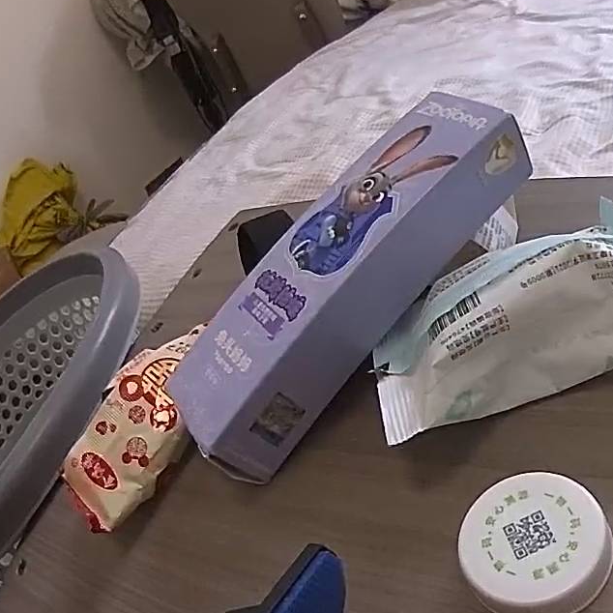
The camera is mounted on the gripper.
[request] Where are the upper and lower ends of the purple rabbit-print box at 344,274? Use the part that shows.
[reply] 503,108 and 205,455
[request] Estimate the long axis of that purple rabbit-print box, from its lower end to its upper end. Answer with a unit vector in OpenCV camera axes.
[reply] x=0.65, y=-0.76, z=0.04
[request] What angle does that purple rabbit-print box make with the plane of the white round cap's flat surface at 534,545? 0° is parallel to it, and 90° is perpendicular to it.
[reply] 14 degrees
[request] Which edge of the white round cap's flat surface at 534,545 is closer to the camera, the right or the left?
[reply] The right edge
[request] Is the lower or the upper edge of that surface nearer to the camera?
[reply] The lower edge
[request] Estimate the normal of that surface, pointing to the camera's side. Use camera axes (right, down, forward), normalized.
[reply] x=-0.44, y=-0.72, z=-0.54
